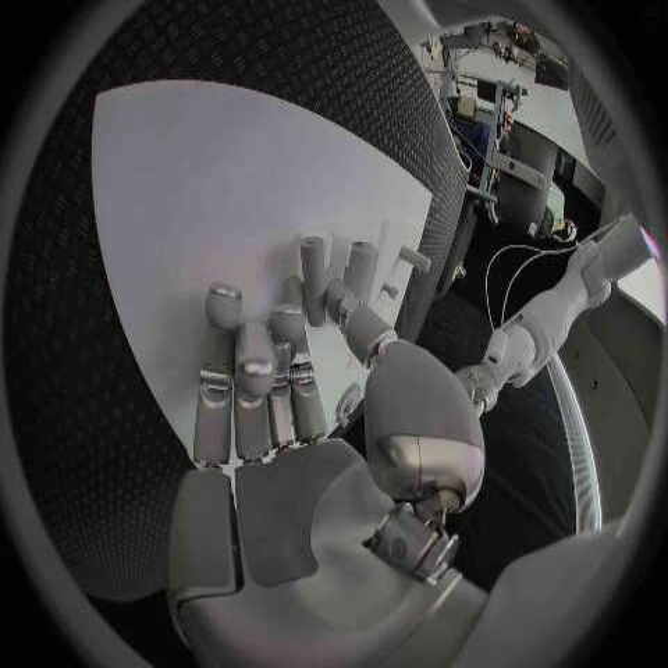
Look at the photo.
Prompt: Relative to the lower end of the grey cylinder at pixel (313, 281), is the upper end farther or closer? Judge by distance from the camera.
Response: Closer

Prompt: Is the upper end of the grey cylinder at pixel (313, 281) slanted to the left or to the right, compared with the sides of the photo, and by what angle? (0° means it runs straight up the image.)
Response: To the left by 4 degrees

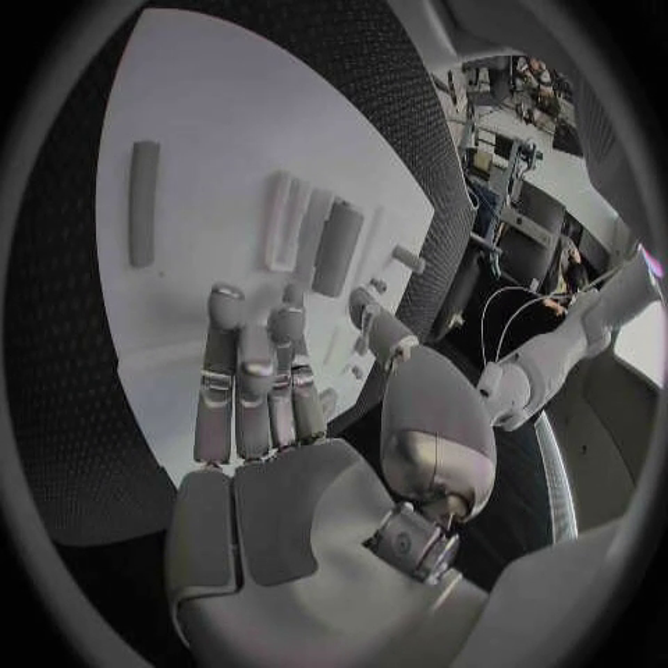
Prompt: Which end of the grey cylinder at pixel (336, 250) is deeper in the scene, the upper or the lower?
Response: The lower end

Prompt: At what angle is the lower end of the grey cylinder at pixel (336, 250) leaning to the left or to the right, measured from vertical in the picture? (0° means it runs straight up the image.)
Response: To the left by 17 degrees

